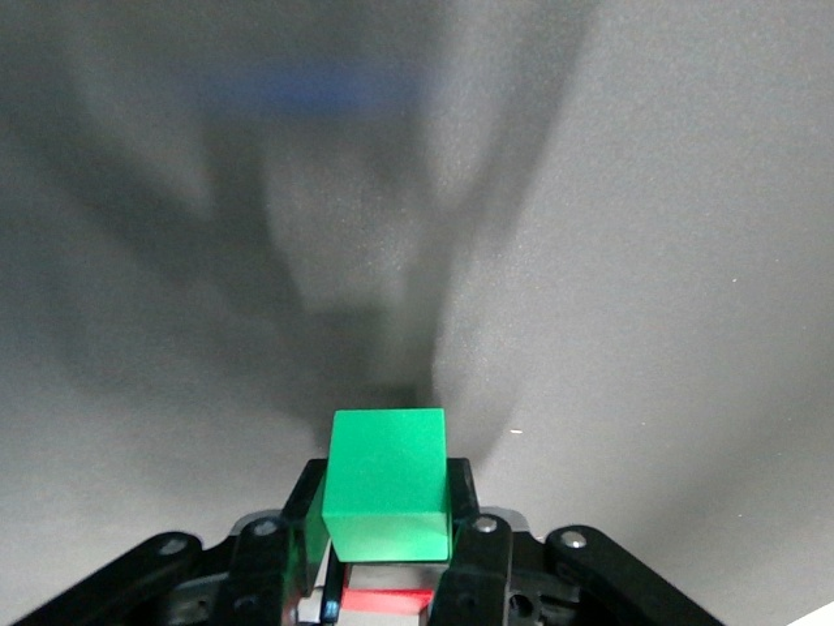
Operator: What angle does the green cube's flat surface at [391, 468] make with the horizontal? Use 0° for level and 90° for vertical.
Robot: 86 degrees
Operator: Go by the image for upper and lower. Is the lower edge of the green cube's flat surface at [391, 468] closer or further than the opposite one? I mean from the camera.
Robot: closer
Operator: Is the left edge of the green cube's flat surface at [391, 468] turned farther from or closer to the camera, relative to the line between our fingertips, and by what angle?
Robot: farther by 1 degree
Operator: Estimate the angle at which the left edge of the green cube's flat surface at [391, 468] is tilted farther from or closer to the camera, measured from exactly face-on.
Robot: farther by 5 degrees
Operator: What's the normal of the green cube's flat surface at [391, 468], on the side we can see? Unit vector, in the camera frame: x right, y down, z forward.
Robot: x=-0.04, y=-0.71, z=-0.71
